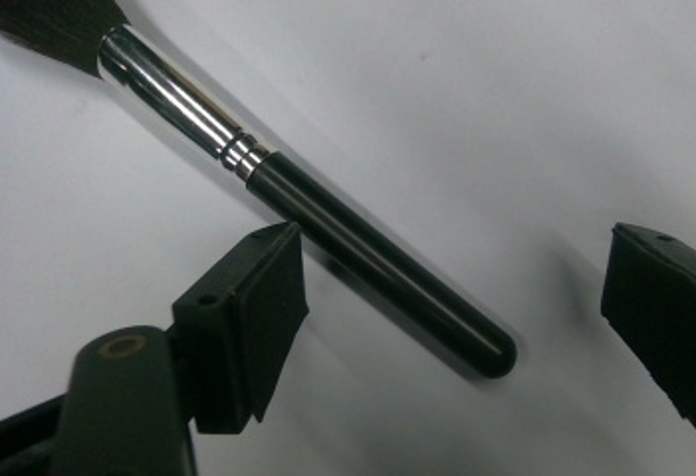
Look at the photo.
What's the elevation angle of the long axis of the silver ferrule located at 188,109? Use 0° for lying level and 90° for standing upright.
4°.

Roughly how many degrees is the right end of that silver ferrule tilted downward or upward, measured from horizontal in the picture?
39° downward.

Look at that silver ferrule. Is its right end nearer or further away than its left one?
Nearer.

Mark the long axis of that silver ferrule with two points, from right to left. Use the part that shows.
258,166 and 102,39

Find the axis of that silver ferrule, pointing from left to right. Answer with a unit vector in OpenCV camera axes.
[0.77, 0.63, -0.08]

